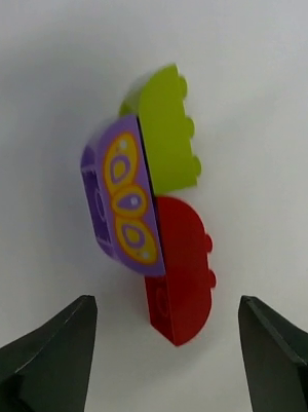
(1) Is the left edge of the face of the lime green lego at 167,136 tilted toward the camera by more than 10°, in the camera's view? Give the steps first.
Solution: Normal (right, down, forward): [0.33, -0.02, -0.94]
Result: Yes
